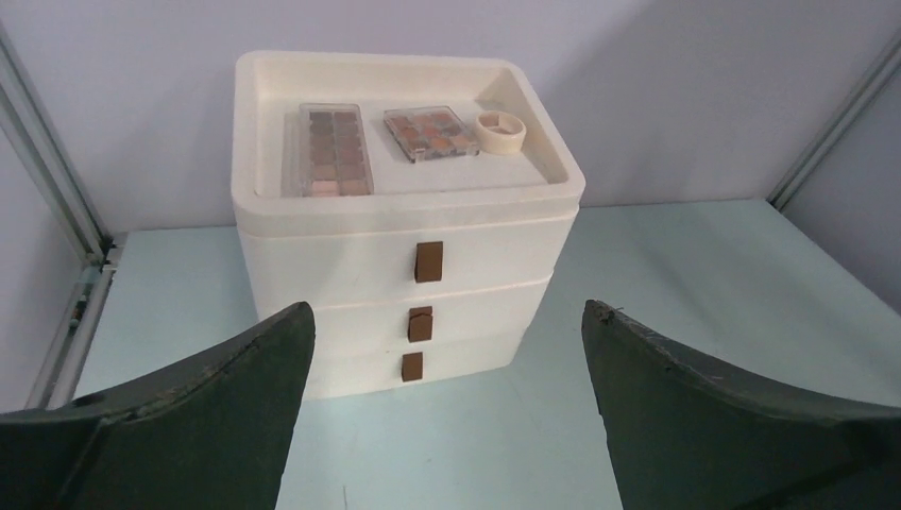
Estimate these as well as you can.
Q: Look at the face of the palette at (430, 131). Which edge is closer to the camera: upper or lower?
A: lower
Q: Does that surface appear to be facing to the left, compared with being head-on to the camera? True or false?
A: false
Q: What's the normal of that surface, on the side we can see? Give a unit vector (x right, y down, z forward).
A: x=0.15, y=-0.69, z=-0.71
